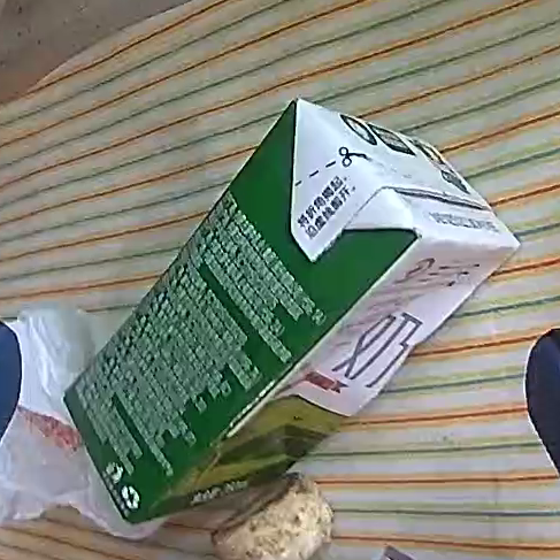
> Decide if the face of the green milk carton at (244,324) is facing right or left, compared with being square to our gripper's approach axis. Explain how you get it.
Normal (right, down, forward): x=-0.56, y=0.07, z=-0.82
Fingers: x=-0.02, y=-0.45, z=0.89
Result: Left.
